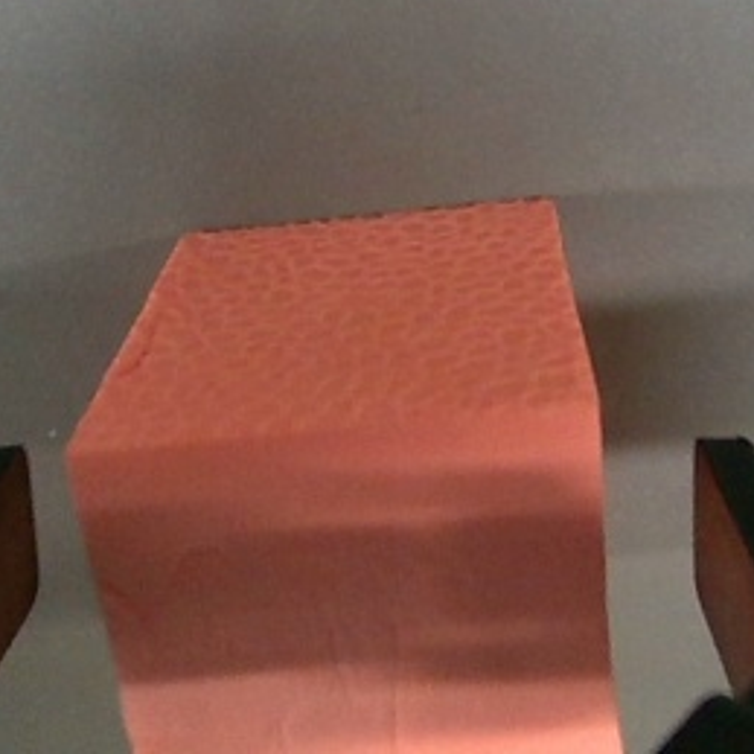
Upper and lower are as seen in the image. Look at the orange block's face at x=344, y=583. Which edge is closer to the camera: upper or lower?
Upper.
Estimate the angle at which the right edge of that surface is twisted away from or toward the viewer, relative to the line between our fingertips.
Toward by 2°.
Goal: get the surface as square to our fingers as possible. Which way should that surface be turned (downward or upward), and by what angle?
Turn it up by 6°.
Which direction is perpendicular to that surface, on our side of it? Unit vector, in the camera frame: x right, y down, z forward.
x=-0.07, y=0.47, z=-0.88
